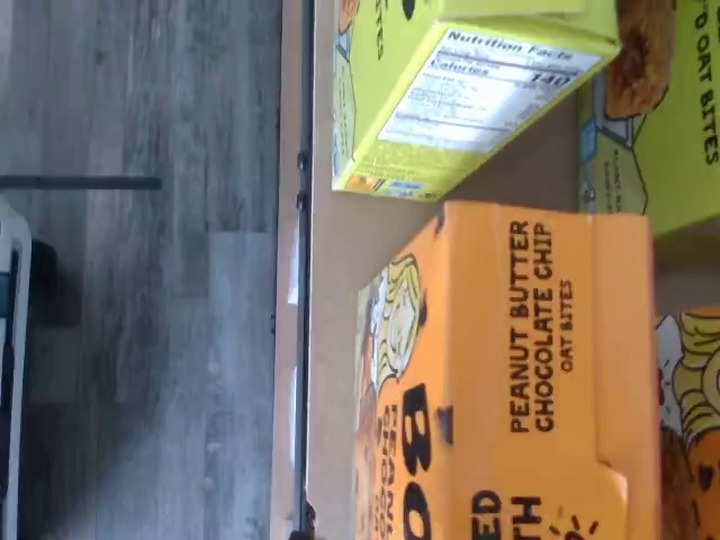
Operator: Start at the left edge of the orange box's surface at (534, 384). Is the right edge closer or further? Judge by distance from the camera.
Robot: Further
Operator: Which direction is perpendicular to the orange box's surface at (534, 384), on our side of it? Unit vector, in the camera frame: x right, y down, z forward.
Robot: [0.14, -0.15, -0.98]
